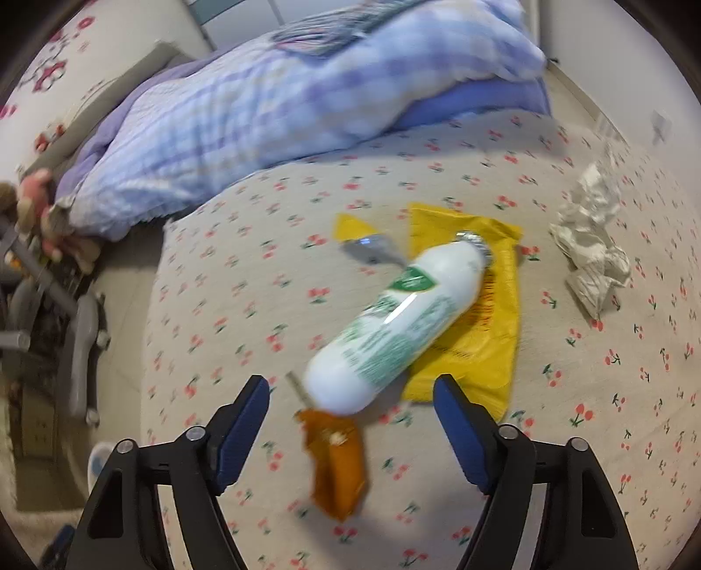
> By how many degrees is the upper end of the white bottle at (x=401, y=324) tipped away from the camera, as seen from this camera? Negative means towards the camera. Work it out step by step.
Ends: upper (x=481, y=238); lower (x=316, y=405)
Axis, lower to upper (right, down, forward): [0.71, -0.70, 0.06]
Result: 6
